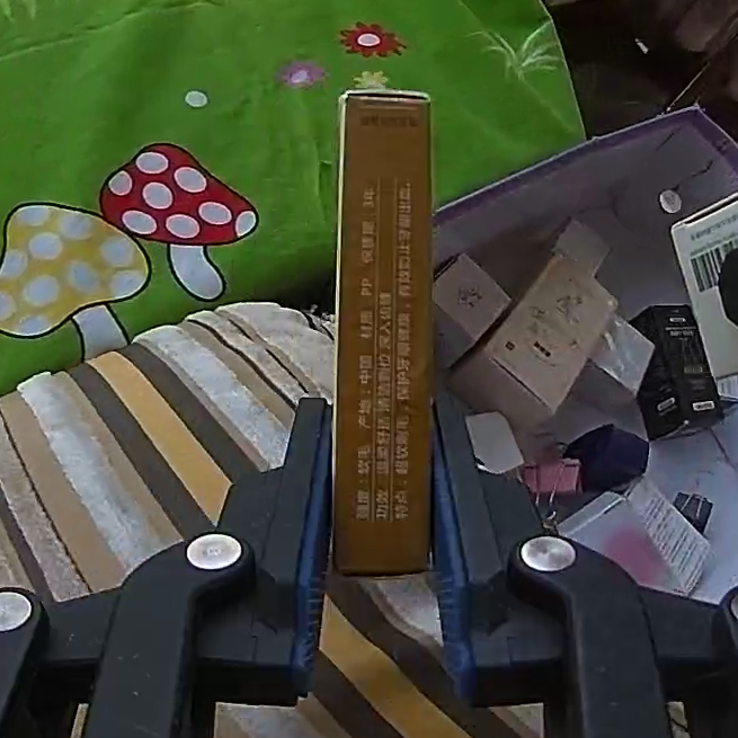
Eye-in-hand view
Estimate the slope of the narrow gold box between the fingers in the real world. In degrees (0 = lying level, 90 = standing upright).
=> 15 deg
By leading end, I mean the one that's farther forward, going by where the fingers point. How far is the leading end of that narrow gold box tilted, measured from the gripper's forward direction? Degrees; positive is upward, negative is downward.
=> 57
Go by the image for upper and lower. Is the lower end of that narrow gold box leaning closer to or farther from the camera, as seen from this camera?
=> closer to the camera
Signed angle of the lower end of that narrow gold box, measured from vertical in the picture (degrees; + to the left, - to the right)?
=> 0
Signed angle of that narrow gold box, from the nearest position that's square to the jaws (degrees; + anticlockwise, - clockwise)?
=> -1
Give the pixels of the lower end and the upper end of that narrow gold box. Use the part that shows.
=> x=381, y=577 and x=385, y=88
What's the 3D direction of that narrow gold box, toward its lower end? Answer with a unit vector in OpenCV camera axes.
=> [-0.01, 0.99, -0.12]
